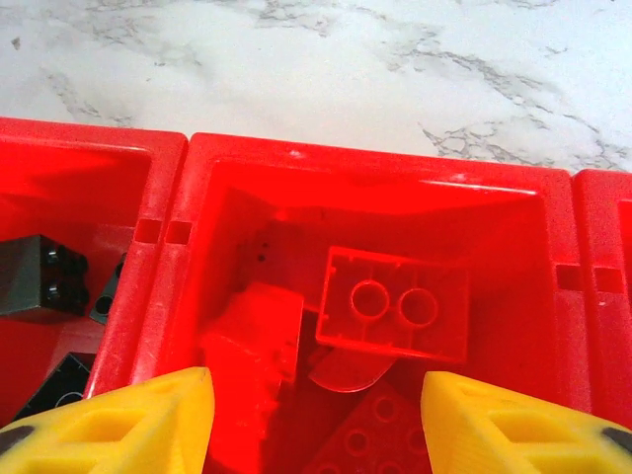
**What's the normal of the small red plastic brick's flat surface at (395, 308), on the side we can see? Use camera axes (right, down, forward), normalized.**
x=-0.01, y=-0.28, z=-0.96

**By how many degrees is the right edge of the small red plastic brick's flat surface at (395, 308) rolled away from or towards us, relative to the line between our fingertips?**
0 degrees

